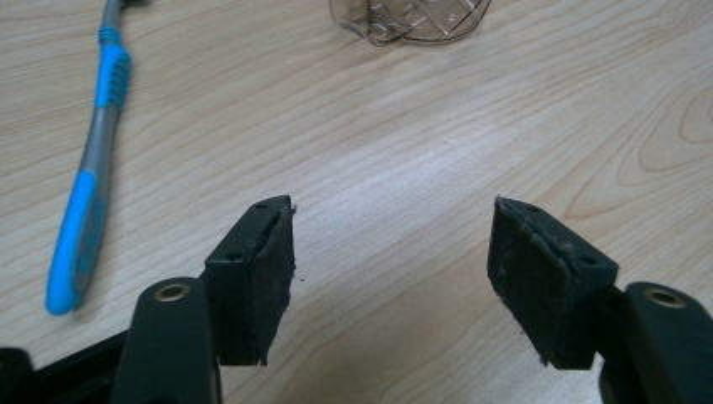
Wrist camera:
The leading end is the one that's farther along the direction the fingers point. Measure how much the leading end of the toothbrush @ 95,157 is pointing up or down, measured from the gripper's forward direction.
43 degrees up
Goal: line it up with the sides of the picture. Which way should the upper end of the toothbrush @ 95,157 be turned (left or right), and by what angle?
turn it 12 degrees left
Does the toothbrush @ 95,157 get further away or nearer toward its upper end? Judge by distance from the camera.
further away
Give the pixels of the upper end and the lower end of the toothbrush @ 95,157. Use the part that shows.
127,4 and 63,313
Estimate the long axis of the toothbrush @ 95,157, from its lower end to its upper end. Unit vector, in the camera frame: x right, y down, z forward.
[-0.17, -0.87, 0.47]
